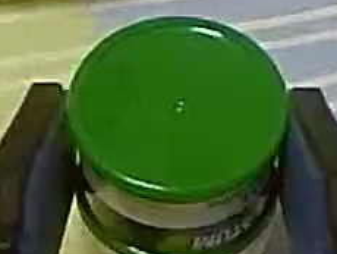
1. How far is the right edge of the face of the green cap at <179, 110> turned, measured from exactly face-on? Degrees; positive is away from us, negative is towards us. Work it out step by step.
Normal (right, down, forward): x=-0.04, y=-0.56, z=-0.83
Result: -2
